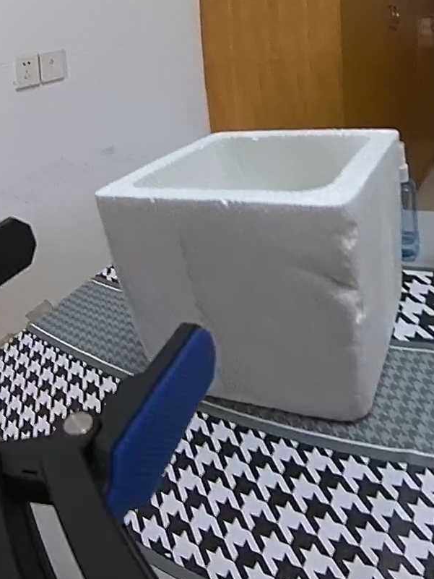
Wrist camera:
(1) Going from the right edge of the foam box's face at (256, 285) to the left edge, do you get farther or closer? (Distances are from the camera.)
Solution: farther
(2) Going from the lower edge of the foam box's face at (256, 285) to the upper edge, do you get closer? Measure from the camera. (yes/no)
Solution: yes
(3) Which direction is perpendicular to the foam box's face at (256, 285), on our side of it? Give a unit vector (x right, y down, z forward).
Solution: x=-0.47, y=0.52, z=-0.71
